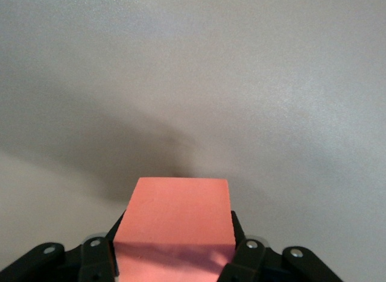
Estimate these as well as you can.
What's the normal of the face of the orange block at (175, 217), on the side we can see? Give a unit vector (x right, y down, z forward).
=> (0.03, -0.91, -0.41)
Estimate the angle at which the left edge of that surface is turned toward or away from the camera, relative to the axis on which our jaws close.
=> Toward the camera by 3°.
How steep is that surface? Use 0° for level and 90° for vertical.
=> 85°.
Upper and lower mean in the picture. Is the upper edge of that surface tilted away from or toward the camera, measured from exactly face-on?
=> Away from the camera.
